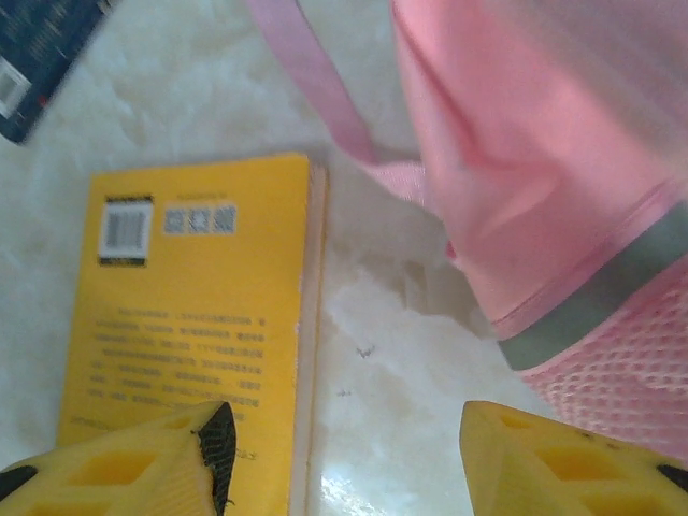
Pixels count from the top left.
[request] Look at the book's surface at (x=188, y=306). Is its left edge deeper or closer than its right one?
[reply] deeper
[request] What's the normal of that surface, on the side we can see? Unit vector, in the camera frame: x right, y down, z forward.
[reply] x=-0.31, y=-0.16, z=-0.94
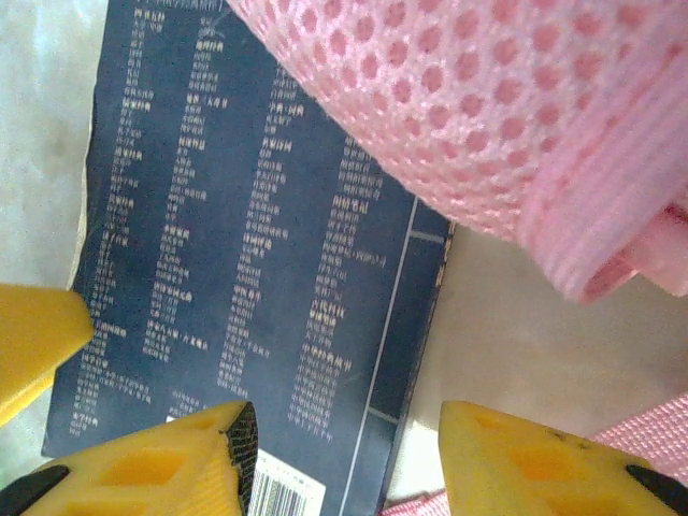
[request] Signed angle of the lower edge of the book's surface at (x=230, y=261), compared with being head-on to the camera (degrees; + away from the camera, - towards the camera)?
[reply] 3
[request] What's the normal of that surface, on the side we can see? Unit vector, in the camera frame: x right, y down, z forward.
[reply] x=-0.34, y=0.03, z=-0.94
